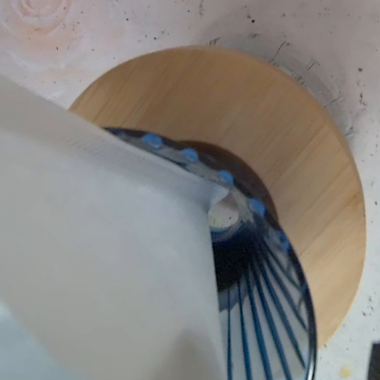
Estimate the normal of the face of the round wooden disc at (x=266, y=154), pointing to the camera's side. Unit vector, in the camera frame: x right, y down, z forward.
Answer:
[-0.32, 0.34, -0.88]
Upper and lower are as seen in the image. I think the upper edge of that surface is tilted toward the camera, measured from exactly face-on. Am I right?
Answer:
yes
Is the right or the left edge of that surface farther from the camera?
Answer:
left
